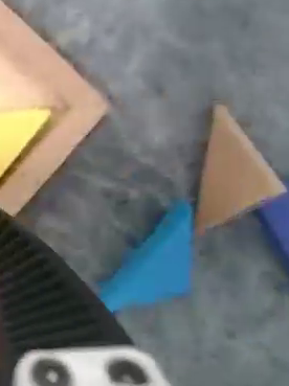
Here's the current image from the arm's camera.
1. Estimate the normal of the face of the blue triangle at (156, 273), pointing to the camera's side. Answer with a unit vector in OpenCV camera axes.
[0.43, 0.30, -0.85]
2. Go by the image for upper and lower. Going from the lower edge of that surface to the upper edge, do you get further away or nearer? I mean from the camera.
nearer
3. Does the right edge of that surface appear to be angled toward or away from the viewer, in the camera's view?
away from the viewer
